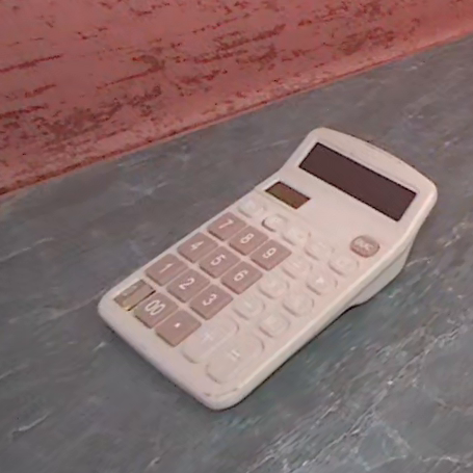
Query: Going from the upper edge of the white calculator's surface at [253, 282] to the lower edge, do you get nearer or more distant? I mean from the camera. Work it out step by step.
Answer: Normal (right, down, forward): (-0.34, -0.70, -0.63)
Result: nearer
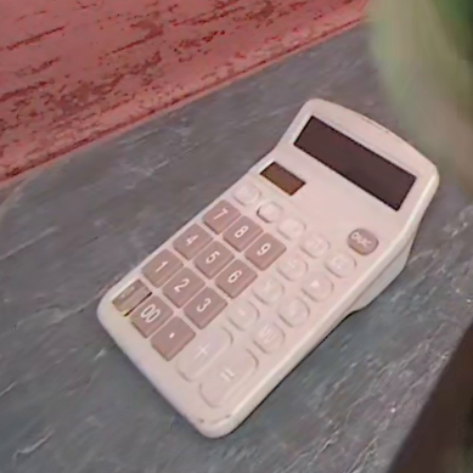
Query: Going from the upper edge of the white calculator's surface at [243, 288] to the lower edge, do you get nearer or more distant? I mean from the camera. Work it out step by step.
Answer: Normal (right, down, forward): (-0.40, -0.63, -0.66)
Result: nearer
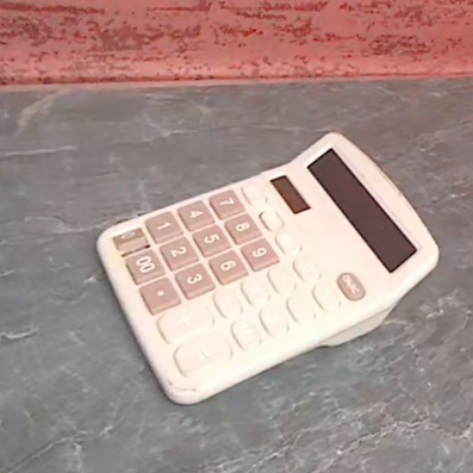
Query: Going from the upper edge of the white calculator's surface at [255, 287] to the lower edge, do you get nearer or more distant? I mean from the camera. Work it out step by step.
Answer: Normal (right, down, forward): (-0.09, -0.73, -0.68)
Result: nearer
